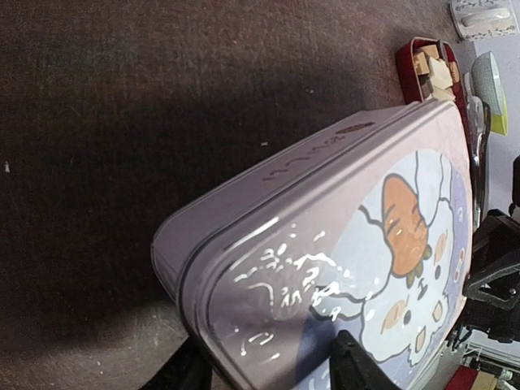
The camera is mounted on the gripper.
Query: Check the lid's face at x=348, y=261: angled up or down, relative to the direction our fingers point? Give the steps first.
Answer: Normal (right, down, forward): x=0.50, y=0.08, z=-0.86
Fingers: x=0.03, y=-0.38, z=0.92
Result: up
